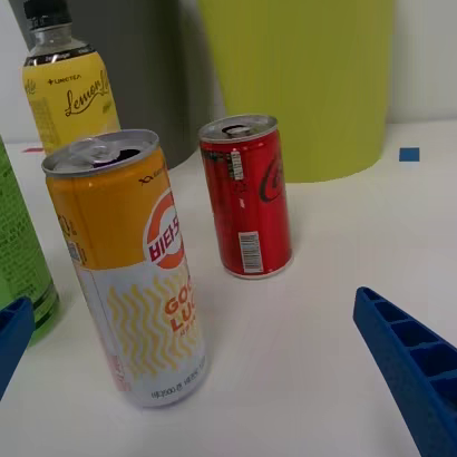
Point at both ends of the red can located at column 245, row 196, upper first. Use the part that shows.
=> column 232, row 116 and column 258, row 277
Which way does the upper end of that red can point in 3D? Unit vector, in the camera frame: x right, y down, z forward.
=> x=-0.16, y=-0.86, z=-0.48
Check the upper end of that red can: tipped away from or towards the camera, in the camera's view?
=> towards the camera
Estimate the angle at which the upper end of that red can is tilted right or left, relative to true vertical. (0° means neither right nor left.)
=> left by 1 deg
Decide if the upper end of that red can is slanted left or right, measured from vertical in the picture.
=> left
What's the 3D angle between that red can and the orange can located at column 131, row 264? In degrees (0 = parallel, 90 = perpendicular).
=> 1 deg
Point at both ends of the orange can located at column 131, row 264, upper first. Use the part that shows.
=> column 95, row 136 and column 170, row 402
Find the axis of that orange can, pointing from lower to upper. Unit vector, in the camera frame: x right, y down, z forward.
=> x=-0.14, y=-0.86, z=-0.49
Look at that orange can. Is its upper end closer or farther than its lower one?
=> closer
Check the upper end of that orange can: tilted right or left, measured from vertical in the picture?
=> left
